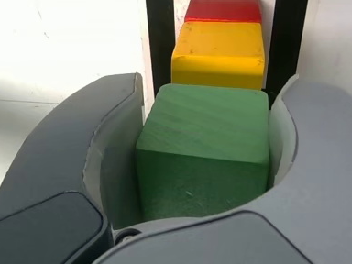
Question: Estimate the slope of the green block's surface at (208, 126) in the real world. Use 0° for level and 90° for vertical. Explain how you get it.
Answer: Normal (right, down, forward): (-0.03, -0.74, -0.67)
Up: (-0.15, 0.62, -0.77)
Result: 87 deg

